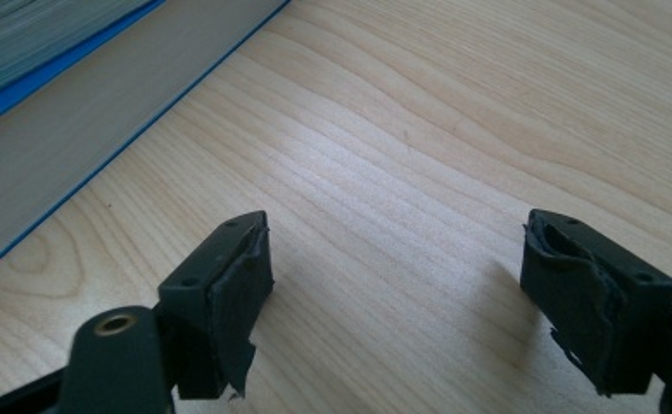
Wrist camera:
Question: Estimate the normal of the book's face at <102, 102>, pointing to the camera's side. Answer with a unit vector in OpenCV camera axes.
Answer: x=0.86, y=0.42, z=-0.30

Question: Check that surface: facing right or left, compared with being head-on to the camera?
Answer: right

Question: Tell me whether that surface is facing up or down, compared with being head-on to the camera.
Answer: down

